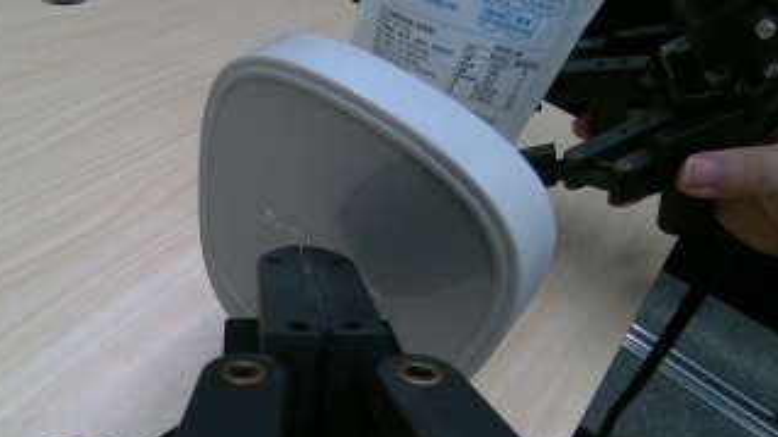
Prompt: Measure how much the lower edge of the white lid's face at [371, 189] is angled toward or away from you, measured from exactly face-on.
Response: away by 31 degrees

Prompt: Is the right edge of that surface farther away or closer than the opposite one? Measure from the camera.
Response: closer

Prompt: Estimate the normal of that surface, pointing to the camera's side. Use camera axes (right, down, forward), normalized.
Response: x=-0.36, y=0.52, z=-0.78

